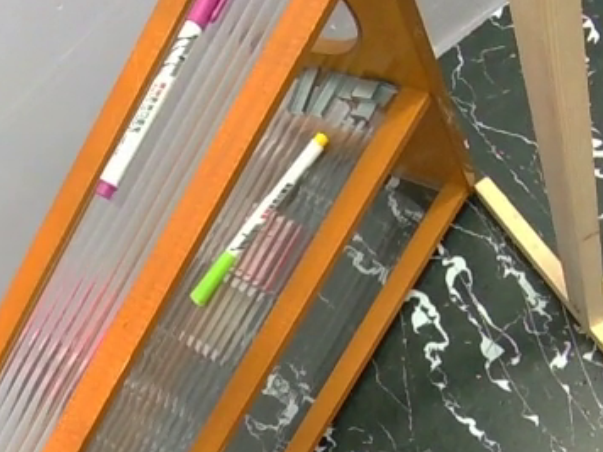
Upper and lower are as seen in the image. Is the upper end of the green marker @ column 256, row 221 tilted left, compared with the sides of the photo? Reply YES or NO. NO
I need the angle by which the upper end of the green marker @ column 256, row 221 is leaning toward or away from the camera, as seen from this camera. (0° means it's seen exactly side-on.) 1 degree away from the camera
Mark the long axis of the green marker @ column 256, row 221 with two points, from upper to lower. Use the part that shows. column 324, row 134 and column 193, row 302
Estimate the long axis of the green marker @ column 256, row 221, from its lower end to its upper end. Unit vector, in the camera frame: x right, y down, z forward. x=0.62, y=-0.78, z=0.06
